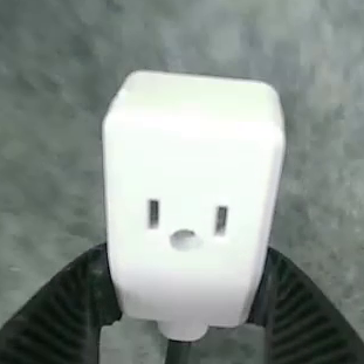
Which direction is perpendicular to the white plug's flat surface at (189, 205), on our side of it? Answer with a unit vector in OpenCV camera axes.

x=-0.08, y=0.55, z=-0.83

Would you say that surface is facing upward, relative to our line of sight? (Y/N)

N

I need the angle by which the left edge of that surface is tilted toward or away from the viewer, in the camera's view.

away by 5°

